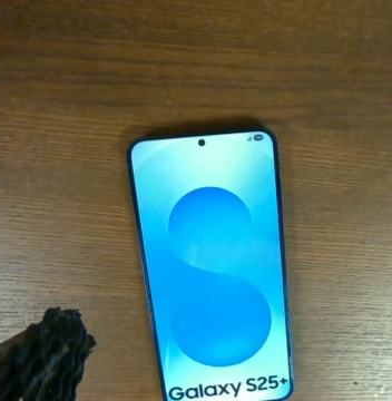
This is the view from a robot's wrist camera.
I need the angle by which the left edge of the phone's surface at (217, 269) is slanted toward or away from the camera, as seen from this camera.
away from the camera by 2°
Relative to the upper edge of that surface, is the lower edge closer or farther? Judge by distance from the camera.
farther
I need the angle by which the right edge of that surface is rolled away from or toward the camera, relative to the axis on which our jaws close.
away from the camera by 5°
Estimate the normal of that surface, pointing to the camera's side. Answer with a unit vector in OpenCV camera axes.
[-0.09, 0.17, -0.98]
